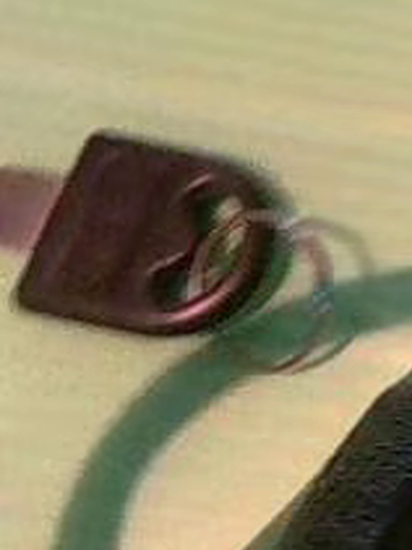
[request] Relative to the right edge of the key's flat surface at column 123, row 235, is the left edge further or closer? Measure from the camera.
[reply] further
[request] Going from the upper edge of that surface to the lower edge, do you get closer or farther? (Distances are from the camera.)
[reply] closer
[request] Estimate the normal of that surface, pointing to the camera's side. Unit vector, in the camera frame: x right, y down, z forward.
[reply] x=-0.40, y=-0.34, z=-0.85
